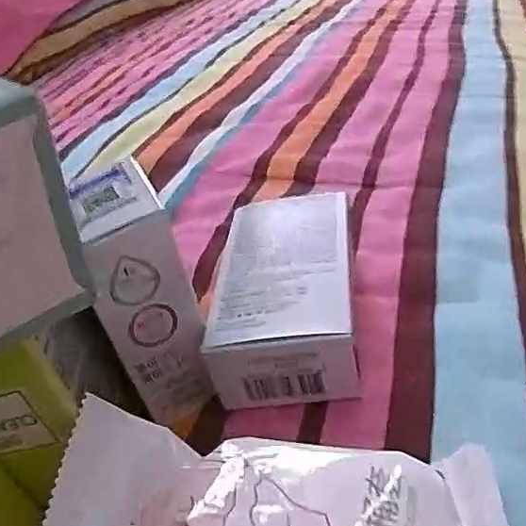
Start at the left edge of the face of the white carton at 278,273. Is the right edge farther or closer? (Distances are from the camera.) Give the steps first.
Normal (right, down, forward): (-0.20, -0.78, -0.59)
Result: closer
